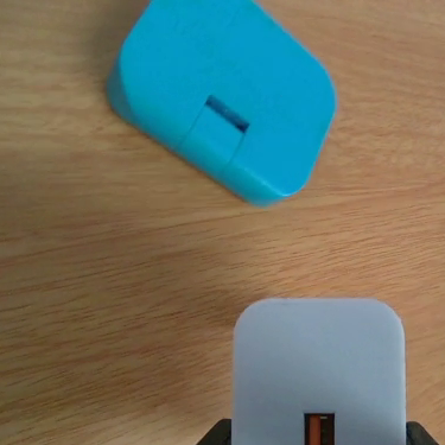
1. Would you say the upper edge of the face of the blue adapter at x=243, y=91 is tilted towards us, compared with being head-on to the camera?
No
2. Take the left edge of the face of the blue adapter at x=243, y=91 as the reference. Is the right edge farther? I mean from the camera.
Yes
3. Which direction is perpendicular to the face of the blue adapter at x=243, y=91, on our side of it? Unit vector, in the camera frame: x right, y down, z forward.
[0.41, -0.20, -0.89]
